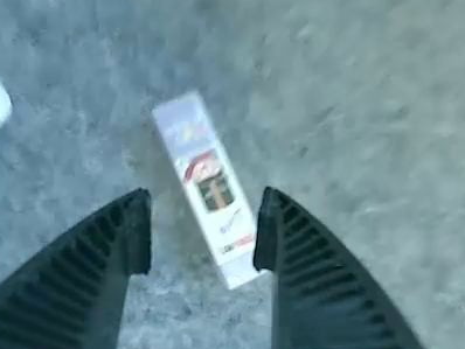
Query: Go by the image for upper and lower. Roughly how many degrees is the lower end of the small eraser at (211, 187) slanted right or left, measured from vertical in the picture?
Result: right by 21°
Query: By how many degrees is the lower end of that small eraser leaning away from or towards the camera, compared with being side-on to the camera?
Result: away by 4°
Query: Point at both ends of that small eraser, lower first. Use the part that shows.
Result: (247, 283) and (177, 97)
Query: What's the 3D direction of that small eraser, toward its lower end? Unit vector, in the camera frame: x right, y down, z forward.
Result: x=0.36, y=0.93, z=0.06
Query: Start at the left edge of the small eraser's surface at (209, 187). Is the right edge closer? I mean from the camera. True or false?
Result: false
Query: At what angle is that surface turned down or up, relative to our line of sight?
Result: down by 1°
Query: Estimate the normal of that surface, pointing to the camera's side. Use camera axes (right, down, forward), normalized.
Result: x=0.18, y=-0.01, z=-0.98
